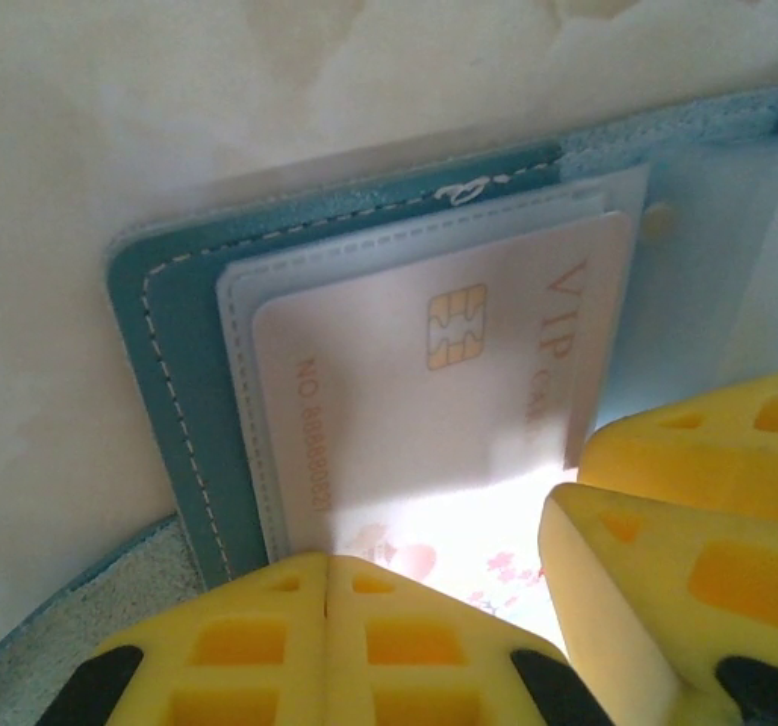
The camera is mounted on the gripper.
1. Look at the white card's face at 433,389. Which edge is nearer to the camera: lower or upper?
upper
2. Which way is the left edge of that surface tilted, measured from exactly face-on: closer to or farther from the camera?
closer
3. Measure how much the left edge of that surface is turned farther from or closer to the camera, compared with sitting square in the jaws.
closer by 22°
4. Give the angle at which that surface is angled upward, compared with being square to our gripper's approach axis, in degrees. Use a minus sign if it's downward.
-5
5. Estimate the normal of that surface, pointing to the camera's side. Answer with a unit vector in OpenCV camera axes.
[0.45, 0.47, -0.76]
